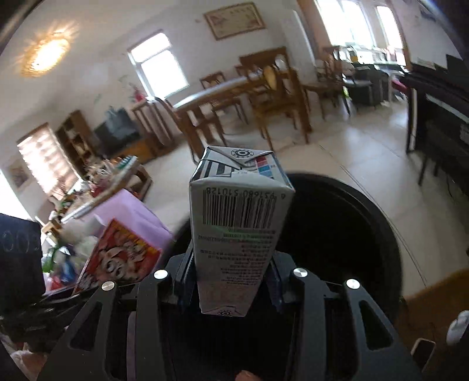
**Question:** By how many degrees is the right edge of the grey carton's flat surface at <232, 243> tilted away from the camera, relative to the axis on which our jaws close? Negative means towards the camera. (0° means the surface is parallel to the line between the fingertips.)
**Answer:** -3

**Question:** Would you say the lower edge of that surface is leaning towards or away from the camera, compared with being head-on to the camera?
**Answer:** Away from the camera

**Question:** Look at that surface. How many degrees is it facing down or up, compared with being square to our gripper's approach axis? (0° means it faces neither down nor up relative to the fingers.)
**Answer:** 13 degrees down

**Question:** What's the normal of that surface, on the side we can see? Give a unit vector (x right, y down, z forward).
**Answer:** (-0.04, 0.44, -0.90)

